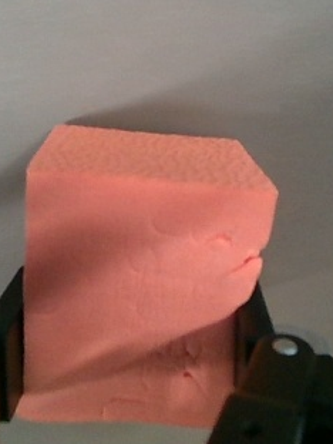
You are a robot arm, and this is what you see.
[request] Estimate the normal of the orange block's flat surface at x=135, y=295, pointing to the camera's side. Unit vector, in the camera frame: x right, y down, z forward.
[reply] x=0.03, y=0.38, z=-0.93
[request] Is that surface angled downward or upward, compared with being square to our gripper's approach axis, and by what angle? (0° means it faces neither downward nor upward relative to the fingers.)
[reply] Down by 6 deg
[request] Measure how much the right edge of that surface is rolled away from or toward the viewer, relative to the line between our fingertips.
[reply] Away by 2 deg
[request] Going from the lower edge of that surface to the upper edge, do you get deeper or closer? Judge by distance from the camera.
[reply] Closer
